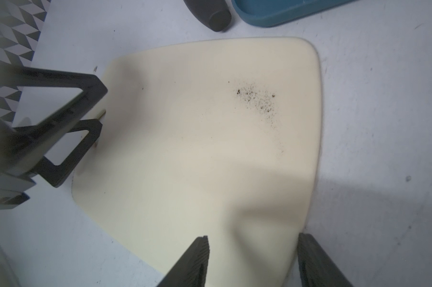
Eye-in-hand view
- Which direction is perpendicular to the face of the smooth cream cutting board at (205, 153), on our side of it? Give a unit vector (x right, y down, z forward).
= x=-0.50, y=-0.17, z=-0.85
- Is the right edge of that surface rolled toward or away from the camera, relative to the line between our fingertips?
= Toward the camera.
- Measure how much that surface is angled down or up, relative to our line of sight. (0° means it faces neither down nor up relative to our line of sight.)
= 8 degrees up.
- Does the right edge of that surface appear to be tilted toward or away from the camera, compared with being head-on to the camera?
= Toward the camera.
